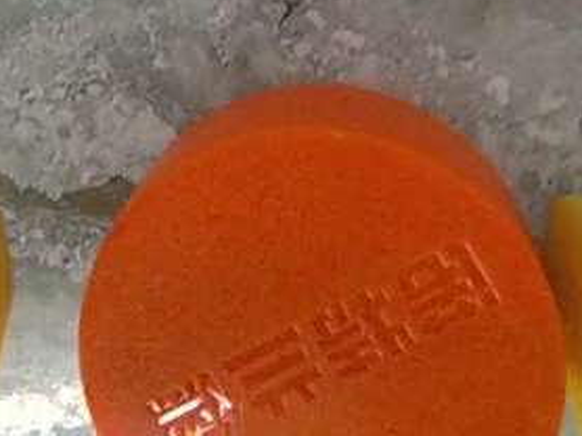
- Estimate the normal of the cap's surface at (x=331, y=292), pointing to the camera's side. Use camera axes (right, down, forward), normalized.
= [-0.07, 0.39, -0.92]
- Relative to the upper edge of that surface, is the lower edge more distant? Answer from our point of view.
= yes
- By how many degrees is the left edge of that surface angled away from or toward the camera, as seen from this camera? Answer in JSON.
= {"direction": "away", "degrees": 2}
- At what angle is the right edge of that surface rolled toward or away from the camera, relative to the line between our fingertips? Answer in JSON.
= {"direction": "toward", "degrees": 6}
